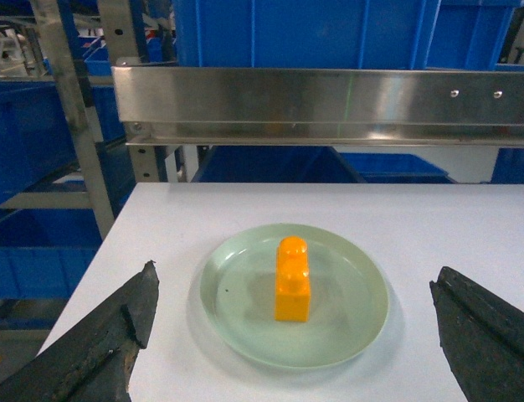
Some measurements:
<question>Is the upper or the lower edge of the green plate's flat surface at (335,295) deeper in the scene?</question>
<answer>Upper.</answer>
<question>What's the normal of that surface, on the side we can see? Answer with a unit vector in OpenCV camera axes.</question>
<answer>(0.01, -0.83, -0.55)</answer>
